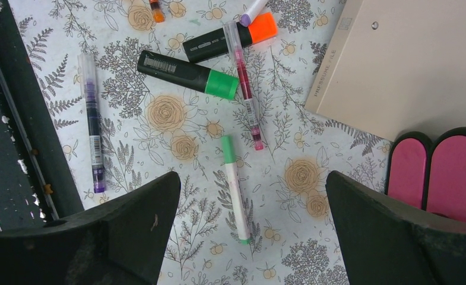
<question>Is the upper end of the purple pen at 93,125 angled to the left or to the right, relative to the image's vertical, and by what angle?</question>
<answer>6 degrees left.</answer>
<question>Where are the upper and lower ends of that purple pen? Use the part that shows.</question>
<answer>86,54 and 100,192</answer>
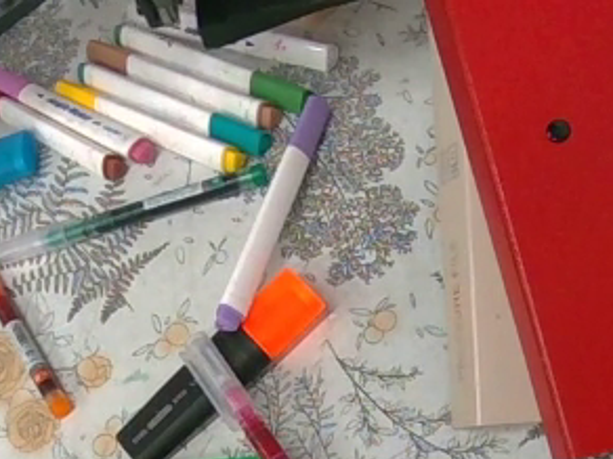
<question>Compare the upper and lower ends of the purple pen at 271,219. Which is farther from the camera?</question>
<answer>Upper.</answer>
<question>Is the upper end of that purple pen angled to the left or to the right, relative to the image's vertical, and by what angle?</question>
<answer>23 degrees right.</answer>
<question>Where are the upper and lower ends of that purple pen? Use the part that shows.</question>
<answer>323,97 and 223,331</answer>
